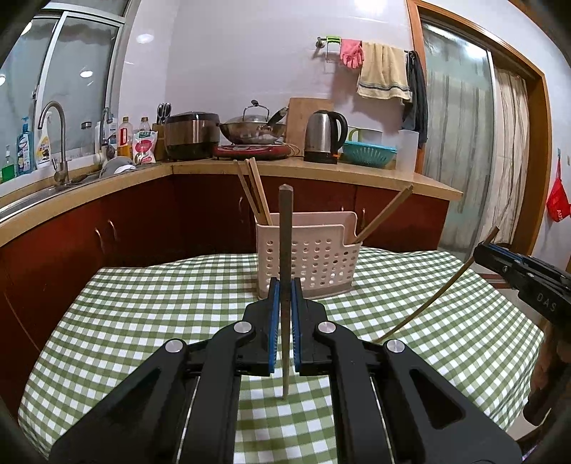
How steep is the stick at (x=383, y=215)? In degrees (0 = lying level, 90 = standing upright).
57 deg

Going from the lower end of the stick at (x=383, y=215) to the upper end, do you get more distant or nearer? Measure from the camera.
nearer

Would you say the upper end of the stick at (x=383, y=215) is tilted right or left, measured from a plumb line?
right

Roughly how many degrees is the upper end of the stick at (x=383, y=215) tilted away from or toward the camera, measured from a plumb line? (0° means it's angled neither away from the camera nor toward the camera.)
toward by 9 deg

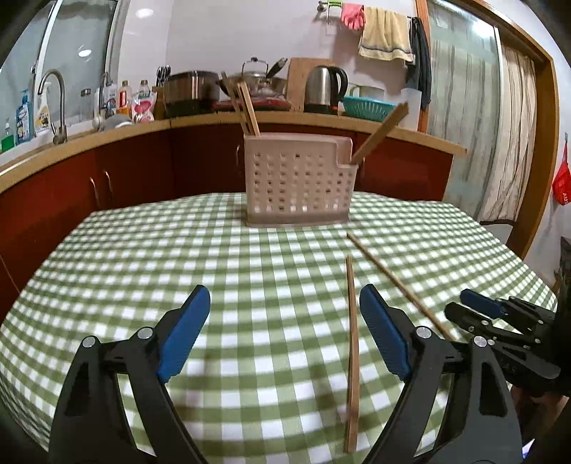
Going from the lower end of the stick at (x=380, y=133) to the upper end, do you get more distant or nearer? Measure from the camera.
nearer

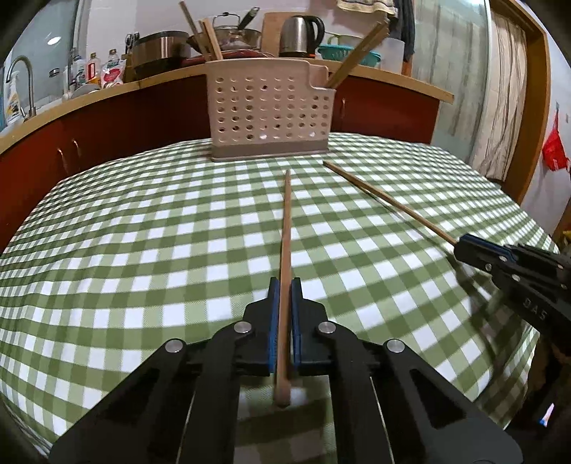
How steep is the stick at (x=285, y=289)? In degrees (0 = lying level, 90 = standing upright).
2 deg

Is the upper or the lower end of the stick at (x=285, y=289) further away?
upper

